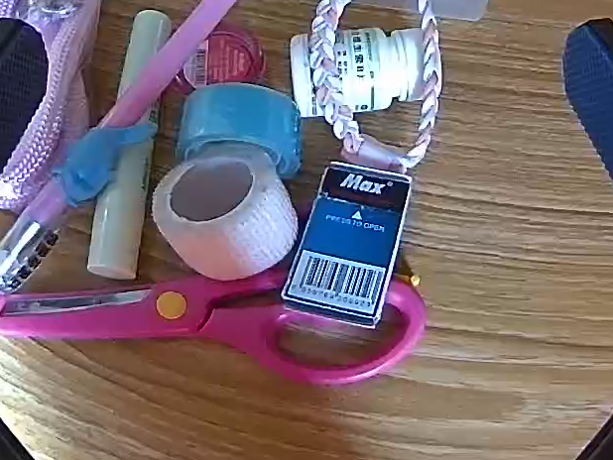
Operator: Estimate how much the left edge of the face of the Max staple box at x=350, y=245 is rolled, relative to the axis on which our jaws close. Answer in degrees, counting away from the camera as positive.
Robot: 2
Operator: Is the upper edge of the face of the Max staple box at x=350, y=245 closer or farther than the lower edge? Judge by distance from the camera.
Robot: farther
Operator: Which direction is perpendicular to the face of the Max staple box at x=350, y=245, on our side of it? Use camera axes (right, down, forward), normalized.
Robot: (-0.02, -0.35, -0.94)
